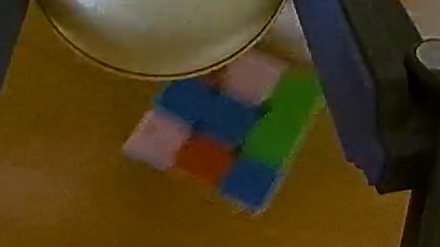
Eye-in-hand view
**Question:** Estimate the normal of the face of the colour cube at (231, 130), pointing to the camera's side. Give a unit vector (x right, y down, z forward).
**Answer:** (0.05, -0.08, -1.00)

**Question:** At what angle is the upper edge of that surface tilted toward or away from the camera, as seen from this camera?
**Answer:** Away from the camera by 4°

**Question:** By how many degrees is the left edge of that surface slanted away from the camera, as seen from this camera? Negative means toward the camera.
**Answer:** -4

